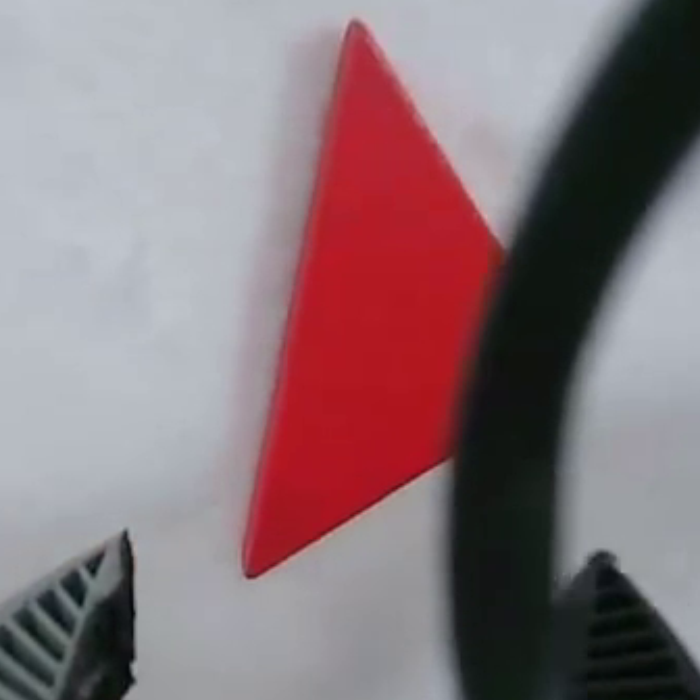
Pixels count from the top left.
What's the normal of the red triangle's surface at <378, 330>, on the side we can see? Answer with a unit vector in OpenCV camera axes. [0.18, 0.36, -0.91]
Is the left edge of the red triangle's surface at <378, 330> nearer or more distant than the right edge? Nearer.
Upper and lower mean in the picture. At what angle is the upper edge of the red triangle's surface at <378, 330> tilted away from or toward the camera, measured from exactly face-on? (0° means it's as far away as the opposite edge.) 21 degrees toward.
